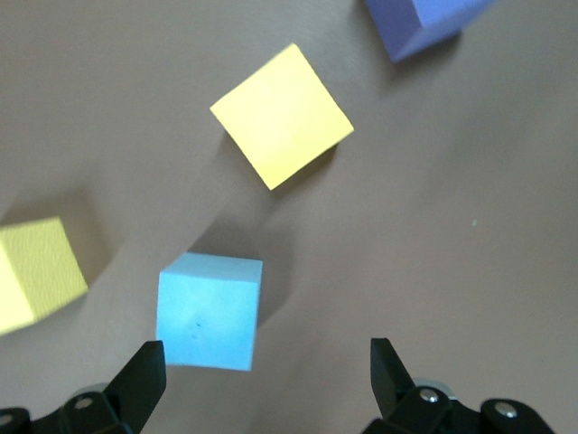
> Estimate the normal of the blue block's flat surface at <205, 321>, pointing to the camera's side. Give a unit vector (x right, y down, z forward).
[0.02, 0.13, -0.99]
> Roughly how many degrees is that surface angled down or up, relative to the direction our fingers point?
Down by 1 degree.
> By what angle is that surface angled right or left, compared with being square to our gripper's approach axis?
Right by 1 degree.
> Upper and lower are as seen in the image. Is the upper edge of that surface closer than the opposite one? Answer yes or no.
Yes.
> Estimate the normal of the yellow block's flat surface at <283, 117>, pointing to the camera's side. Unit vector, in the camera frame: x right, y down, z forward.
[0.00, 0.13, -0.99]
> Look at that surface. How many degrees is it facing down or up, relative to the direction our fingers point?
Down by 1 degree.
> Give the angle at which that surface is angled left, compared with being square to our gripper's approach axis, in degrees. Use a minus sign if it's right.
0
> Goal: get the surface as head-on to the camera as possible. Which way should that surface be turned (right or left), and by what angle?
Turn it right by 1 degree.
